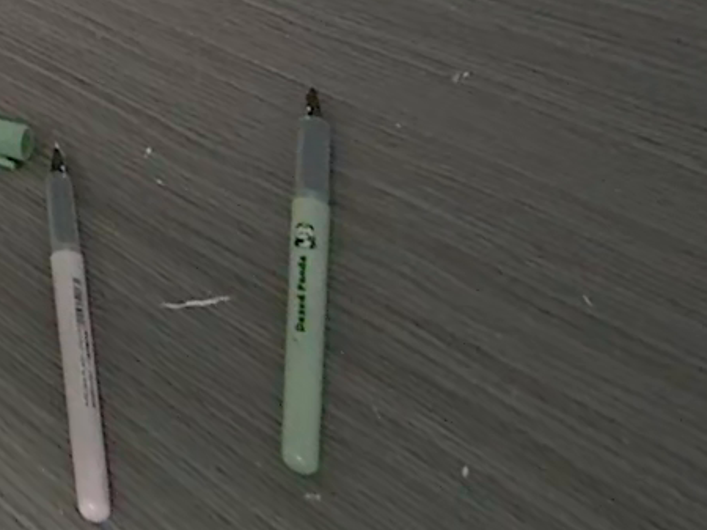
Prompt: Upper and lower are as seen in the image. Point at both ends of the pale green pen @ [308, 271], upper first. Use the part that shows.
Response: [316, 89] and [298, 472]

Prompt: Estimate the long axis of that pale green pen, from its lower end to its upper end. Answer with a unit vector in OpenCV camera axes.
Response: x=0.12, y=-0.90, z=0.41

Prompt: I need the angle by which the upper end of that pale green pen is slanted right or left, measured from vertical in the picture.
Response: 3° right

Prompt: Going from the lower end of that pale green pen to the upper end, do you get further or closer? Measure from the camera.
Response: further

